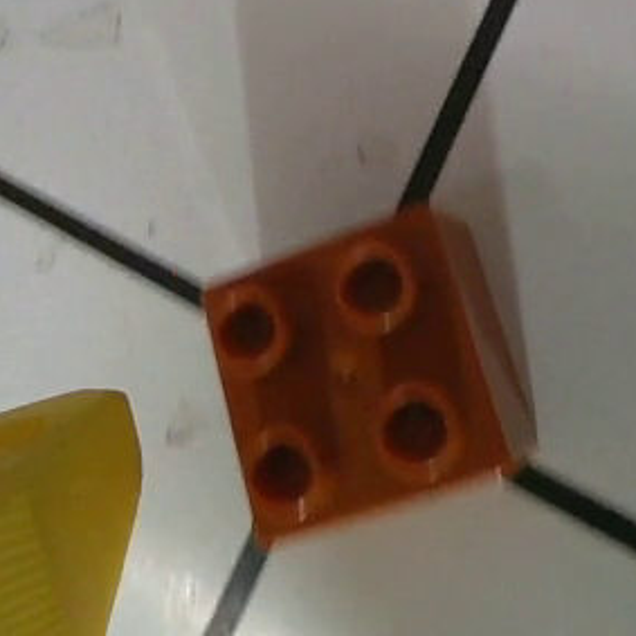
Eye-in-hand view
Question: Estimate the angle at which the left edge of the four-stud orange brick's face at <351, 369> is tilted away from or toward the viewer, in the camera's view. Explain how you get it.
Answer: Normal (right, down, forward): [-0.40, 0.03, -0.91]
Result: 22 degrees away

